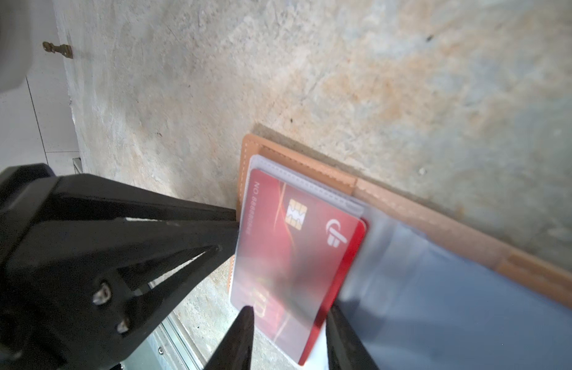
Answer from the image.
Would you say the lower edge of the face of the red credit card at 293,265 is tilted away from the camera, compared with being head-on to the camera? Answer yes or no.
Yes.

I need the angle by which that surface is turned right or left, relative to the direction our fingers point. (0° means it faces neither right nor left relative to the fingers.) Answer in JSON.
{"direction": "left", "degrees": 35}

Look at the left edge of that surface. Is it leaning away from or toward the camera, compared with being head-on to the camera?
Away.

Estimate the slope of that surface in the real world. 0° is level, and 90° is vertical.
5°.

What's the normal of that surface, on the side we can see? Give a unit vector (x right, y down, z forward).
x=-0.56, y=0.15, z=-0.82

